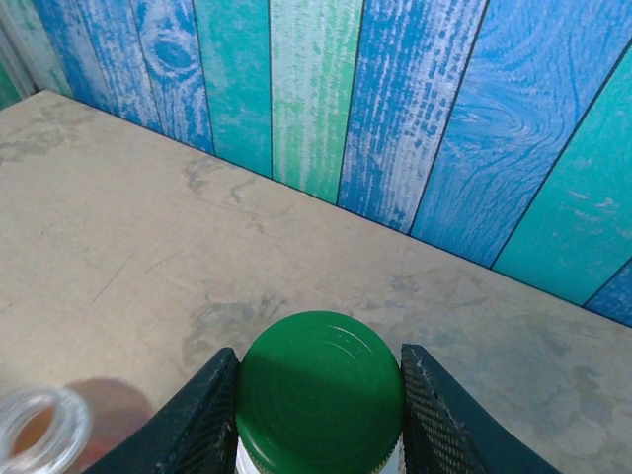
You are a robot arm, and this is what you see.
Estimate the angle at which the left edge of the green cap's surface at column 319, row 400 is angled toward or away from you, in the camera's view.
Toward me by 1°

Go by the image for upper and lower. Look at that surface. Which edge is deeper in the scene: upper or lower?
The upper edge

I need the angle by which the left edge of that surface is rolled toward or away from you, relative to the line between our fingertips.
Toward me by 2°

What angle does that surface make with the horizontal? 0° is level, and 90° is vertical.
6°

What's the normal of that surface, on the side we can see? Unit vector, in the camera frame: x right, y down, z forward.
(0.02, -0.56, -0.83)

